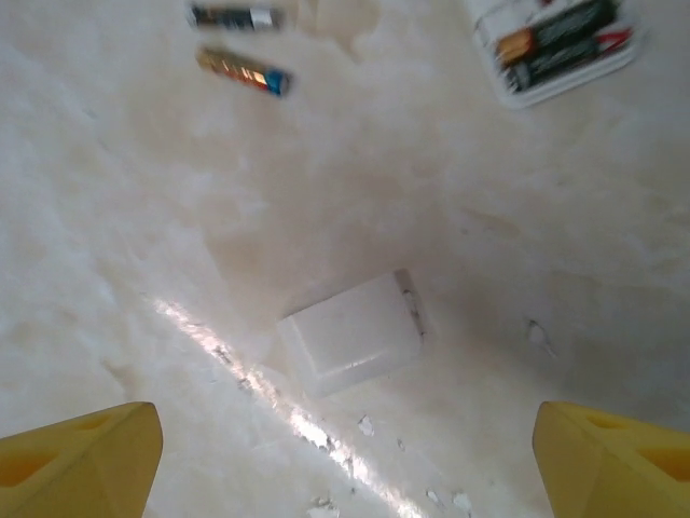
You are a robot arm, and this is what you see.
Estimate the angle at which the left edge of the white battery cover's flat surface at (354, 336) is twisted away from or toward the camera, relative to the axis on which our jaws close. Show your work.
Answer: Normal (right, down, forward): (-0.18, -0.06, -0.98)
Line between the fingertips: (1.00, 0.00, 0.00)
Result: 11 degrees away.
